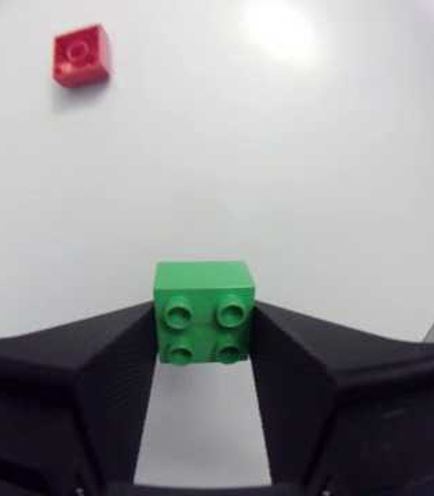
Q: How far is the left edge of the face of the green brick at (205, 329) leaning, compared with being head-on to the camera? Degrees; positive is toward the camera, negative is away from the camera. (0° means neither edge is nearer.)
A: 4
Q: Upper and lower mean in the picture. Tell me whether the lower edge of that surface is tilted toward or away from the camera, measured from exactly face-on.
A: Away from the camera.
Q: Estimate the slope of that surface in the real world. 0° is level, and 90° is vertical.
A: 9 degrees.
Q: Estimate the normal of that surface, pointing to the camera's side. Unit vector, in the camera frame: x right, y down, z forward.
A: (0.09, 0.27, -0.96)
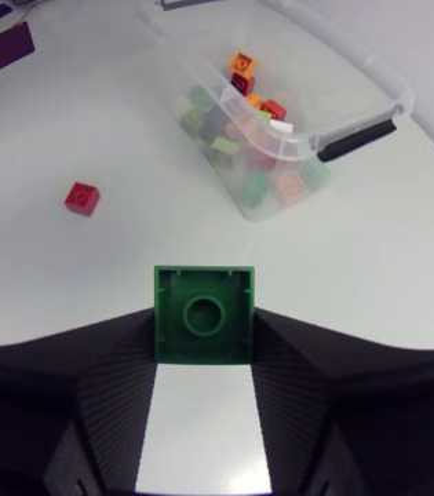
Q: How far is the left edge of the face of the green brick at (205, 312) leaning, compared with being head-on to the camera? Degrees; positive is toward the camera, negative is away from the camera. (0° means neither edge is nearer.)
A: 1
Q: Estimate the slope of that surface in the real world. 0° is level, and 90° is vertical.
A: 11 degrees.
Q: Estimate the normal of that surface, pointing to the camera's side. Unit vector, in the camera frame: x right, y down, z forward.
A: (0.05, -0.19, -0.98)
